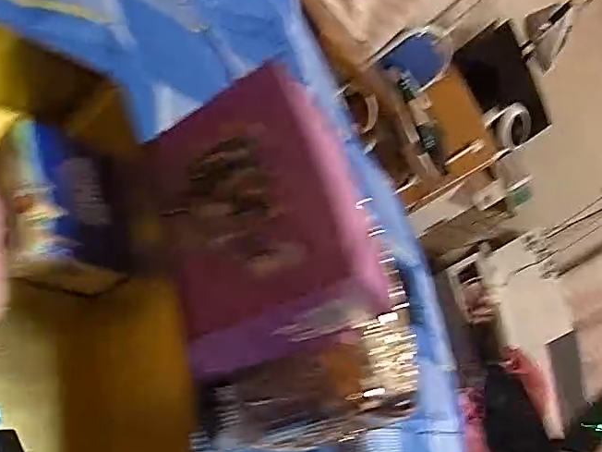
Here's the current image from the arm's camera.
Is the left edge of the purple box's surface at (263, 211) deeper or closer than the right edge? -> Deeper.
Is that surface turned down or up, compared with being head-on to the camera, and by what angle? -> Up by 21 degrees.
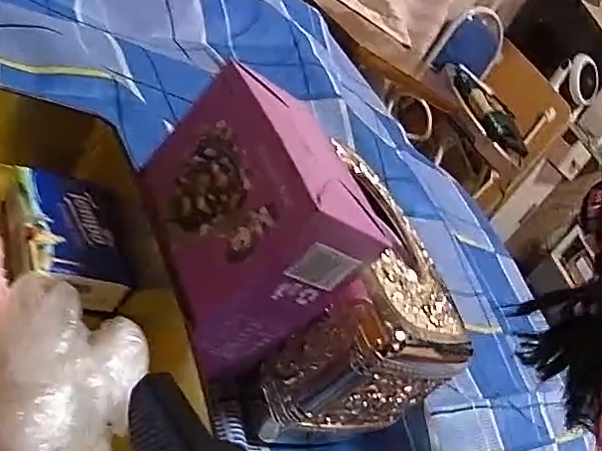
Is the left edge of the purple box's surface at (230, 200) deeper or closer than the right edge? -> Deeper.
